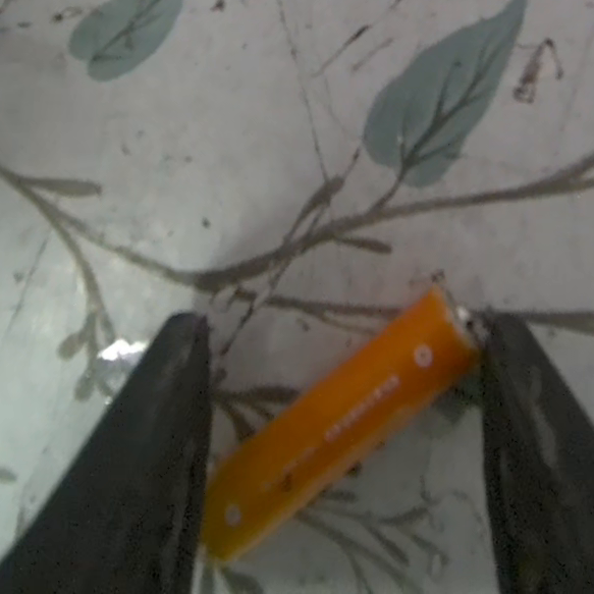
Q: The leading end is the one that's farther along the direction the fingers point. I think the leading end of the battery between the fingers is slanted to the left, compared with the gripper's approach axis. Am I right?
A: no
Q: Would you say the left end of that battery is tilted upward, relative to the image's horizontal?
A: no
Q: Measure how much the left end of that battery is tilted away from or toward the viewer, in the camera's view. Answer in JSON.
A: {"direction": "away", "degrees": 18}
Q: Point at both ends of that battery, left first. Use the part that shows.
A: (199, 534) and (465, 319)
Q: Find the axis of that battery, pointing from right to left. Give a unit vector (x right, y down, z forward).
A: x=-0.79, y=0.54, z=0.28
